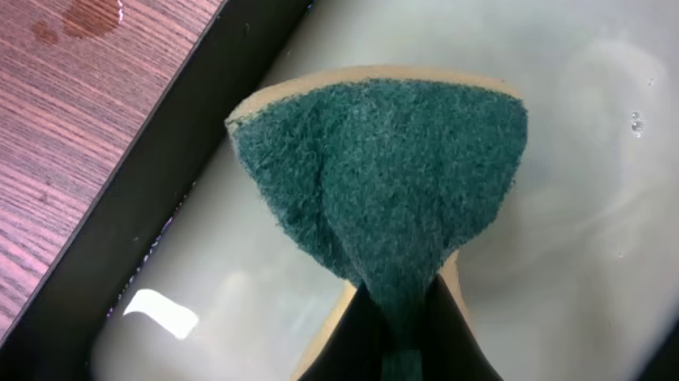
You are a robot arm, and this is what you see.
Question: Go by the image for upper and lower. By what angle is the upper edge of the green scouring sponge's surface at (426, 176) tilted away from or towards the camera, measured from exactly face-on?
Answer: Towards by 8°

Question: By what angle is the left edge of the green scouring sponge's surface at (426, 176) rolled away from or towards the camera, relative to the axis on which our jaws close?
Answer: Towards by 12°

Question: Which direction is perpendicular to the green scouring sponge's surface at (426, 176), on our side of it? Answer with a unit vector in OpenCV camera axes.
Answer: (0.06, 0.16, -0.99)

